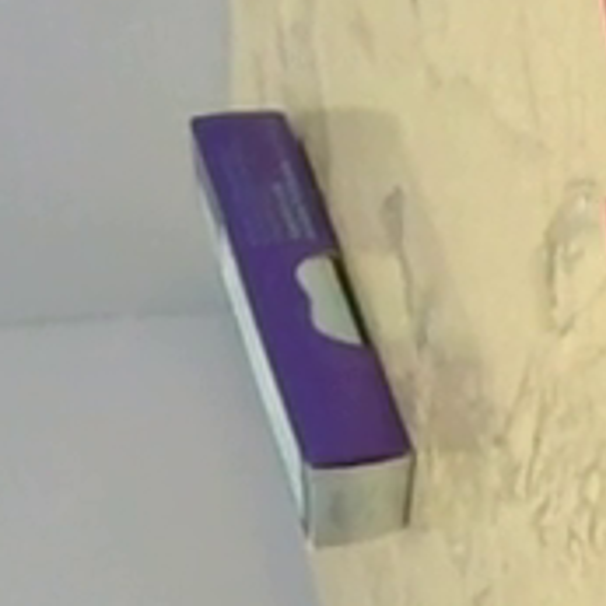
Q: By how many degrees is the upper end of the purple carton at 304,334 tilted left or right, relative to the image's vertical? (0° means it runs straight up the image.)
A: 18 degrees left
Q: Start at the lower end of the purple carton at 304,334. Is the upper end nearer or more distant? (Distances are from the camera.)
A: More distant
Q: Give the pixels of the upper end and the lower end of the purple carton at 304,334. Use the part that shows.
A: 232,110 and 369,537
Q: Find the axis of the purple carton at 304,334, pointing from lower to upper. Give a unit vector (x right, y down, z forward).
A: x=-0.20, y=-0.70, z=0.68
